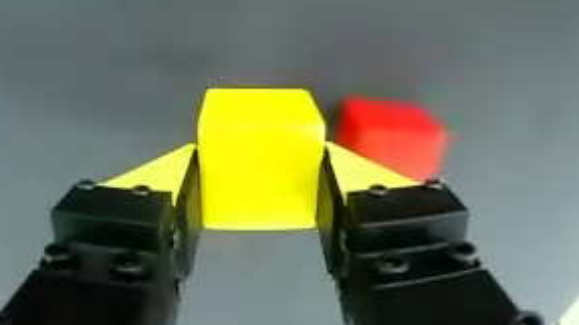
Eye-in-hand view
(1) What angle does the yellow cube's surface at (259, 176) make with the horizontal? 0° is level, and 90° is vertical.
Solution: 1 degree
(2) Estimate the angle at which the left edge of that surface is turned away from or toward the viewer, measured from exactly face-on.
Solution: 1 degree toward
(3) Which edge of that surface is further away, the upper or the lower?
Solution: lower
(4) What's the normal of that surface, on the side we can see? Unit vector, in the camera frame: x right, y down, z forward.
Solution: x=0.09, y=0.48, z=-0.87
